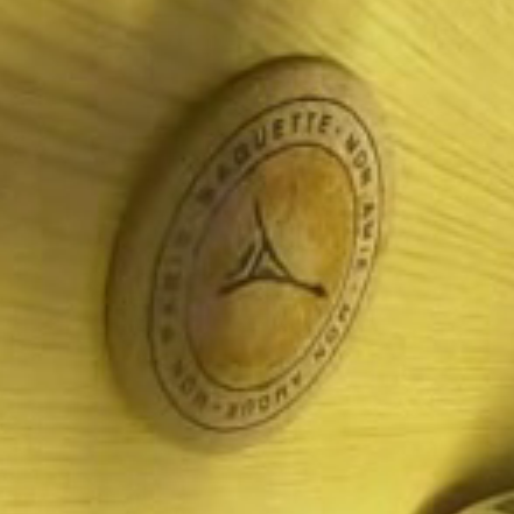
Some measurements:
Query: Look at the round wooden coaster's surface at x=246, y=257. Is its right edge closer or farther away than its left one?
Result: farther away
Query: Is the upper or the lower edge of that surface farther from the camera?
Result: lower
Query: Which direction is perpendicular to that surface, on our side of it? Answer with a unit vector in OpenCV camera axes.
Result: x=0.77, y=0.30, z=-0.56
